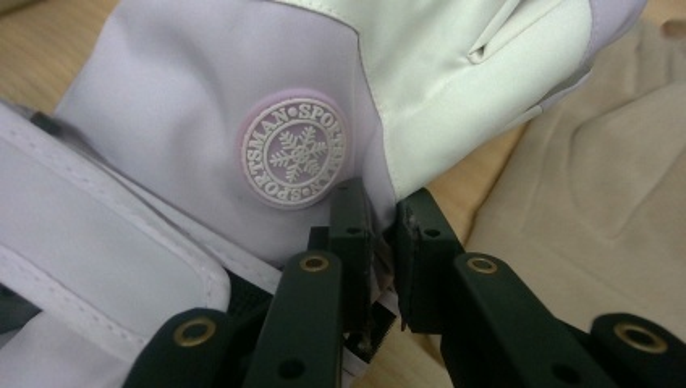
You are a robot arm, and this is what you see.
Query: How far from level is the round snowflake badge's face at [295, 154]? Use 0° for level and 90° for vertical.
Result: 47°.
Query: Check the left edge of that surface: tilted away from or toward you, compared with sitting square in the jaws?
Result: Toward.
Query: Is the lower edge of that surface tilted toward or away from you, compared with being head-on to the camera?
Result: Away.
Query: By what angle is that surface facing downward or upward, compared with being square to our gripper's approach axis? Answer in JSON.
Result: {"direction": "down", "degrees": 1}
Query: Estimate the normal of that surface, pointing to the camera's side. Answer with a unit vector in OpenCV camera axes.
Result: x=0.23, y=0.31, z=-0.92
